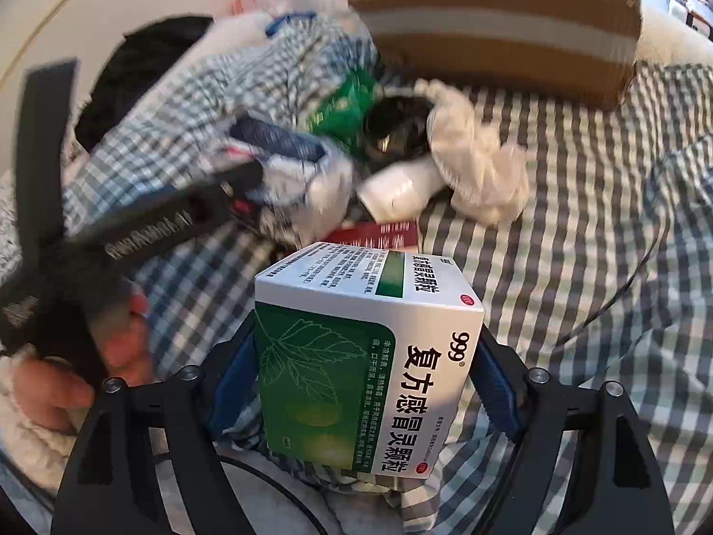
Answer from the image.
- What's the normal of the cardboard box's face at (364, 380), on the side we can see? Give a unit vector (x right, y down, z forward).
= x=-0.14, y=0.18, z=-0.97
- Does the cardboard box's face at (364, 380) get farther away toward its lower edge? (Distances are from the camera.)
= Yes
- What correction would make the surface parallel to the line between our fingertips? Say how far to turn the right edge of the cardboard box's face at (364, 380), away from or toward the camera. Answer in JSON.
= {"turn": "away", "degrees": 6}
